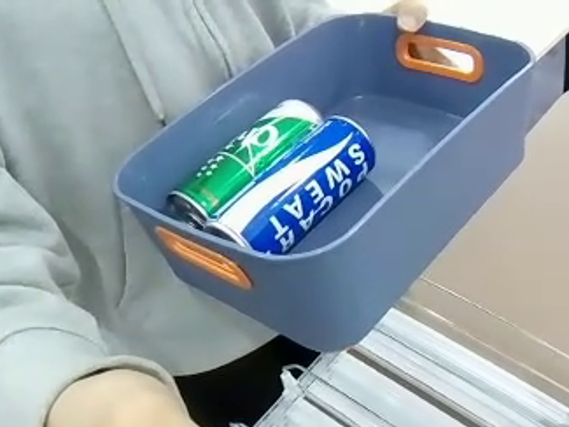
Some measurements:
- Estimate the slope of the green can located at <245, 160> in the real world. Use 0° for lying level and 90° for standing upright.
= 3 degrees
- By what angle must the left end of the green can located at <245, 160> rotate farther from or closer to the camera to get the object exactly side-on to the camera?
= turn it farther from the camera by 25 degrees
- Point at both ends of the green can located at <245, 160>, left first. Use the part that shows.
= <180, 217> and <312, 105>
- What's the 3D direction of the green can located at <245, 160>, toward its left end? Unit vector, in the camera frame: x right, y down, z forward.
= [-0.67, 0.63, -0.40]
